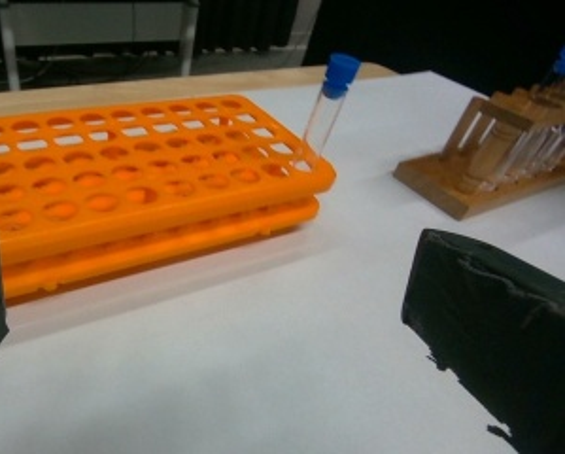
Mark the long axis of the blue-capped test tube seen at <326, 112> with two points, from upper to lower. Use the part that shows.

<346, 54> and <307, 164>

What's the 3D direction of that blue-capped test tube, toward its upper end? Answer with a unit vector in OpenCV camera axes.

x=0.24, y=-0.73, z=-0.64

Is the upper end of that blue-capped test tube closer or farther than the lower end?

Closer

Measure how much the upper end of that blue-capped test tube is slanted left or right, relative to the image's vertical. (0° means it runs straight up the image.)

19° right

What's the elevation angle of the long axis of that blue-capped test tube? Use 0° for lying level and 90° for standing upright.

87°

